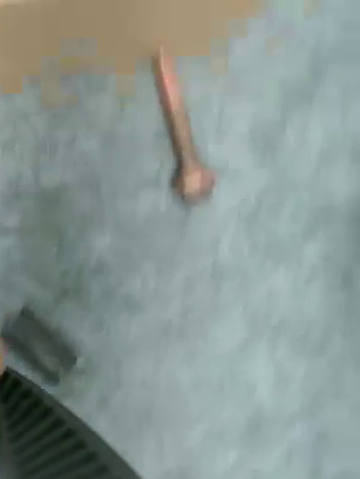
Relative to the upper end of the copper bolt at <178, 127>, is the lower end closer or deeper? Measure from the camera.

Closer.

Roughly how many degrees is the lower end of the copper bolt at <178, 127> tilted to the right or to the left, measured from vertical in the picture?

To the right by 14°.

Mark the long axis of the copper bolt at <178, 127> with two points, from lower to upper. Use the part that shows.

<197, 200> and <159, 49>

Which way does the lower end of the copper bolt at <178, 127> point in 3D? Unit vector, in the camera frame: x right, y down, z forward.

x=0.22, y=0.95, z=-0.24

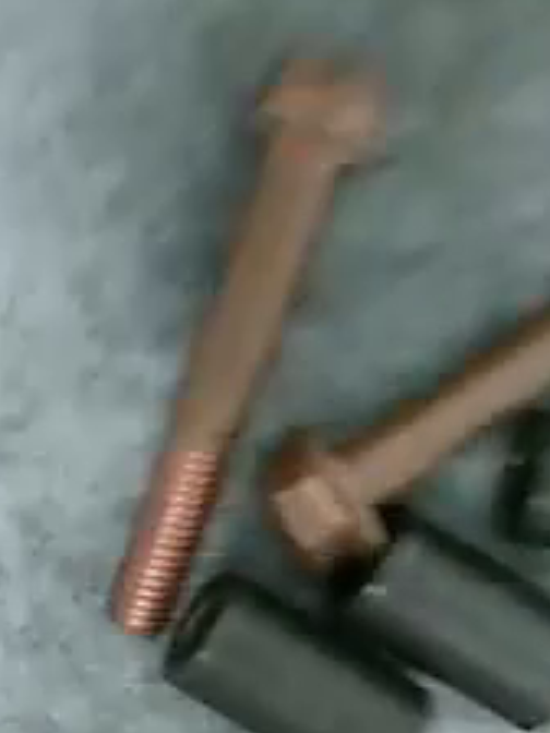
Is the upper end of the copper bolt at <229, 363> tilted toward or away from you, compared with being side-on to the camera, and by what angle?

Toward me by 7°.

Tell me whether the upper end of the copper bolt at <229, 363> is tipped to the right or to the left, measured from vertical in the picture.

To the right.

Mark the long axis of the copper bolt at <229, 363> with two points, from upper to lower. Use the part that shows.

<337, 68> and <130, 632>

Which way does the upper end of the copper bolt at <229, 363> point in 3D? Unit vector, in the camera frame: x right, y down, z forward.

x=0.34, y=-0.93, z=-0.12

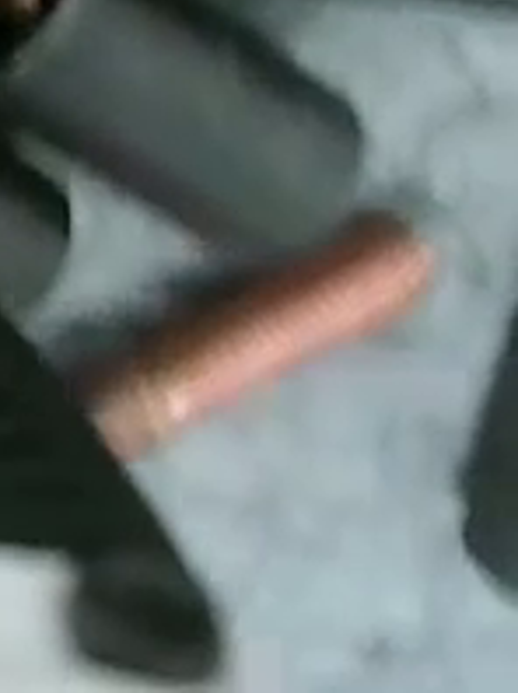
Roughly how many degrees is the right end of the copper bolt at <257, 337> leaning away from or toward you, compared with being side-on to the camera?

Away from me by 10°.

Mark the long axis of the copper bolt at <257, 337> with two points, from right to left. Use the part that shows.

<426, 244> and <96, 425>

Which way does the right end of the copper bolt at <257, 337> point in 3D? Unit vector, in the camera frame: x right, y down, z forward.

x=0.83, y=-0.53, z=0.17

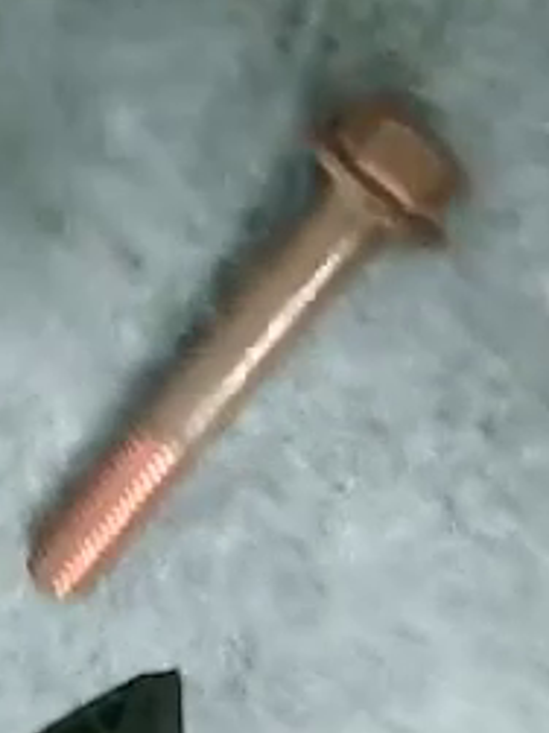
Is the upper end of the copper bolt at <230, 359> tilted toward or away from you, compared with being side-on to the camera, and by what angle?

Toward me by 14°.

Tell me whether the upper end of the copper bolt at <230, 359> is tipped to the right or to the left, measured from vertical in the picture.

To the right.

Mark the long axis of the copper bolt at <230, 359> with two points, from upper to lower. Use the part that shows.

<423, 122> and <42, 588>

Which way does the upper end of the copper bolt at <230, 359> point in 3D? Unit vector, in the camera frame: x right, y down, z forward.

x=0.63, y=-0.75, z=-0.22

